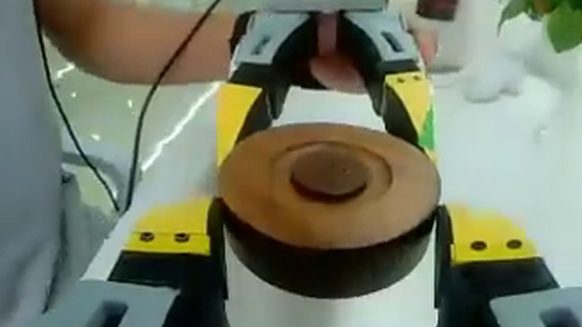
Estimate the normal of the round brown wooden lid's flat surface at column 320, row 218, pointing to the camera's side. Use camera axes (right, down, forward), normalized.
(-0.04, -0.75, -0.67)

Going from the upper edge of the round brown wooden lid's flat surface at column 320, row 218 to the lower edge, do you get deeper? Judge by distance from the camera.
Nope

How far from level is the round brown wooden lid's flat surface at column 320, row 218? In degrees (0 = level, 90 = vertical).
8 deg

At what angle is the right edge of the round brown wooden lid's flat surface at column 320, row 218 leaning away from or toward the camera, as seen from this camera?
0 deg

